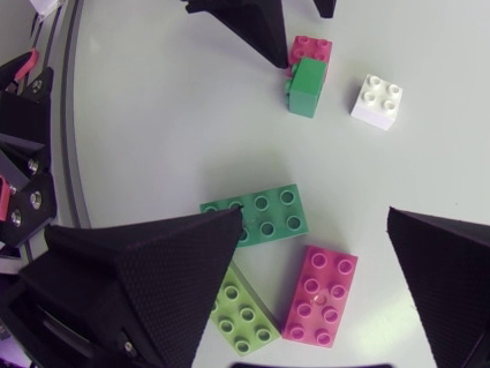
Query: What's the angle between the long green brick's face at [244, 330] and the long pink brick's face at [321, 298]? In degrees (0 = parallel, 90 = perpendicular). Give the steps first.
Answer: Normal (right, down, forward): x=-0.09, y=-0.24, z=-0.97
Other normal: x=-0.15, y=-0.20, z=-0.97
Result: 4 degrees
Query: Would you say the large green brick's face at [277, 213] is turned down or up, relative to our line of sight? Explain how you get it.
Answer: Normal (right, down, forward): x=-0.14, y=-0.26, z=-0.96
Result: Up
